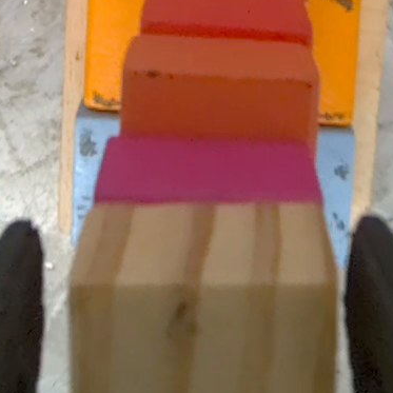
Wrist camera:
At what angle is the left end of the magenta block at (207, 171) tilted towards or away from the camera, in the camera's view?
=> Towards by 1 degree
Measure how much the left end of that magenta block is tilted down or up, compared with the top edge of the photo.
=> 0 degrees
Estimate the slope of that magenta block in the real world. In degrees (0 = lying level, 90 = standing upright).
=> 1 degree
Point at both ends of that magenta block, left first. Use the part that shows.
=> (95, 170) and (321, 172)
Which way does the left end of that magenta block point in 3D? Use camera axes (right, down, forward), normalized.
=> [-1.00, -0.01, 0.00]
